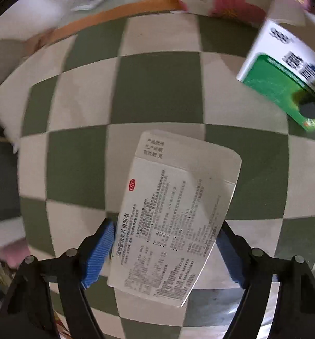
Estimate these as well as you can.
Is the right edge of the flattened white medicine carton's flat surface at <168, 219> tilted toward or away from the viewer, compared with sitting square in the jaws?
toward the viewer

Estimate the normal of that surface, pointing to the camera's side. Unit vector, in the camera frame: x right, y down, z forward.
(-0.18, -0.04, -0.98)

